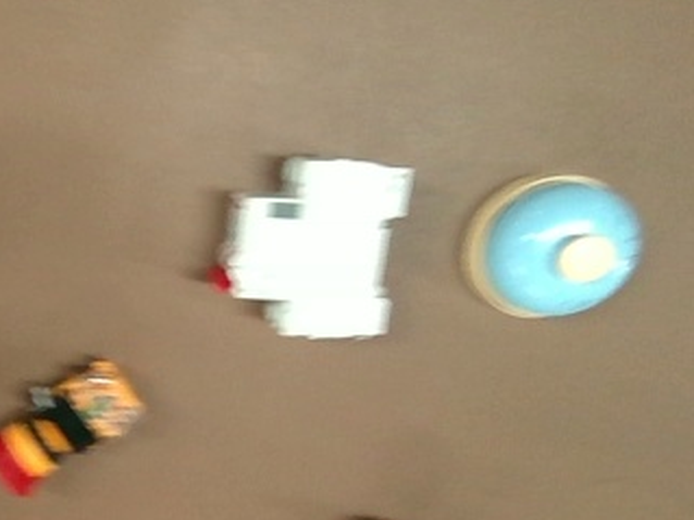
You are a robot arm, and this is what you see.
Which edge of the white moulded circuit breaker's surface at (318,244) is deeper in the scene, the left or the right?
The right edge.
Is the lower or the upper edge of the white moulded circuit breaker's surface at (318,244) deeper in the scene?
The lower edge.
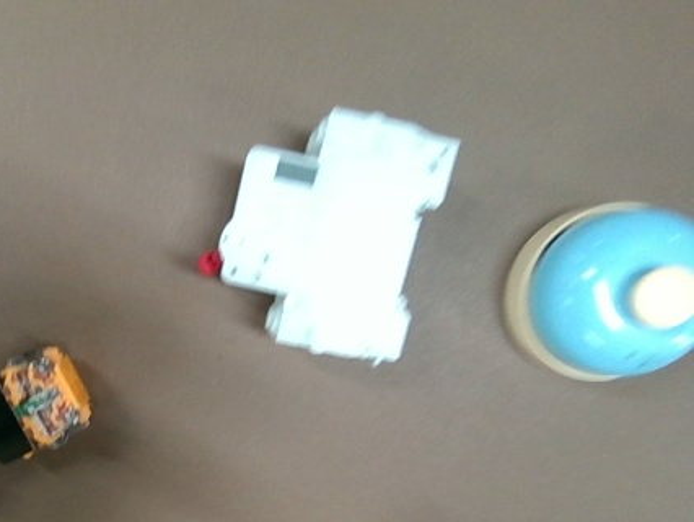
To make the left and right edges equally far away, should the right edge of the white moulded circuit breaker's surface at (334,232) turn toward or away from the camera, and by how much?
Turn it toward the camera by 11°.
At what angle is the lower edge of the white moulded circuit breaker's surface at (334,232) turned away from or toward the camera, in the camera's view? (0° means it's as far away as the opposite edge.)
Toward the camera by 3°.
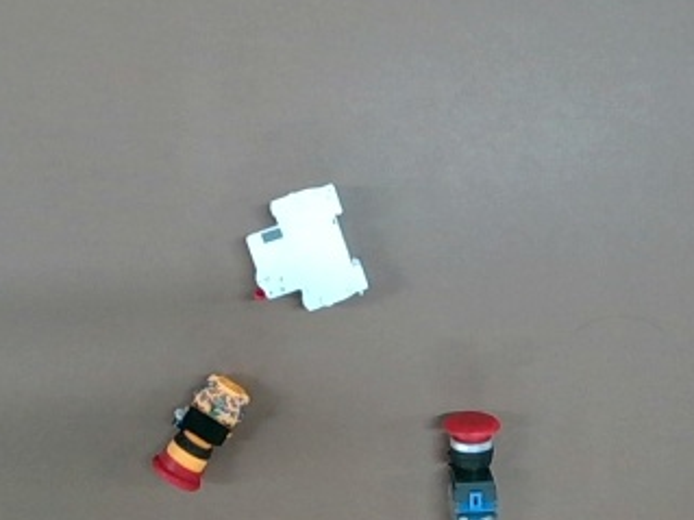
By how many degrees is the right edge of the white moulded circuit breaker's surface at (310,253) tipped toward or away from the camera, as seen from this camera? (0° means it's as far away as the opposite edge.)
Toward the camera by 4°.
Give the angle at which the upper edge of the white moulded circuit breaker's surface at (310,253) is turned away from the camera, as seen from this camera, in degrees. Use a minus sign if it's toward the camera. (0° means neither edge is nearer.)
-4
